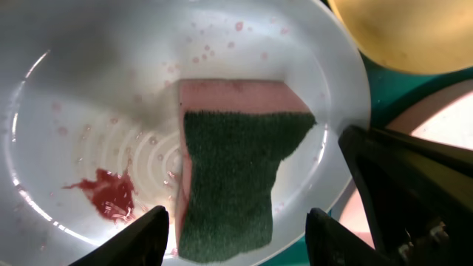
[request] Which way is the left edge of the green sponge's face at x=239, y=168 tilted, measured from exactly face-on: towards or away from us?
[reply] Towards us.
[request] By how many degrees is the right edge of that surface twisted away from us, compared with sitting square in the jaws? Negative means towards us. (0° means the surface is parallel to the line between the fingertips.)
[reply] 14
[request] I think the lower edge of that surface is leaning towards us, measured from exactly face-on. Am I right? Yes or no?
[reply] No.
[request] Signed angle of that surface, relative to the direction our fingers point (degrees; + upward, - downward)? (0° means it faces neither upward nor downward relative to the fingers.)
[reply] -6
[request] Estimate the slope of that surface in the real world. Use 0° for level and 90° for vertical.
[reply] 2°.
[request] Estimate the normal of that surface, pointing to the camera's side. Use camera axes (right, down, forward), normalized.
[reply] (0.23, 0.52, -0.82)
